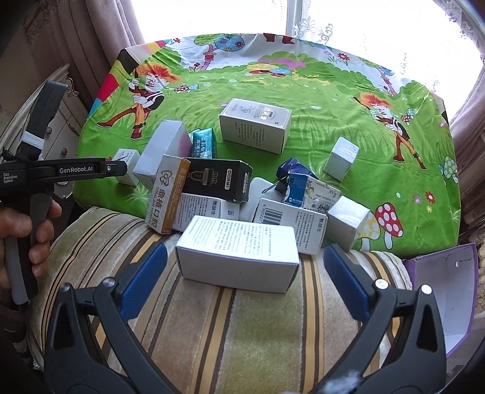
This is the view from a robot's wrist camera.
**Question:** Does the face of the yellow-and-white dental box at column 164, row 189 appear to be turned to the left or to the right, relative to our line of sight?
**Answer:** left

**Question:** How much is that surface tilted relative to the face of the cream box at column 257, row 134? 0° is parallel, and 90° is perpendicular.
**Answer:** 64 degrees

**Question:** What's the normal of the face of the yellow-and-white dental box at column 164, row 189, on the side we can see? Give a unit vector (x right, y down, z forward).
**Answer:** (-0.34, -0.14, -0.93)

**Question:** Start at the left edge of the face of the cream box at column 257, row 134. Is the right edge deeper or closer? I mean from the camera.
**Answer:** closer

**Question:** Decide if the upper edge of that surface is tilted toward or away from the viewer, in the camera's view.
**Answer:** toward

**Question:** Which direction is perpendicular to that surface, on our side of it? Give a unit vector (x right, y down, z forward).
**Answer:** (-0.37, 0.81, -0.45)

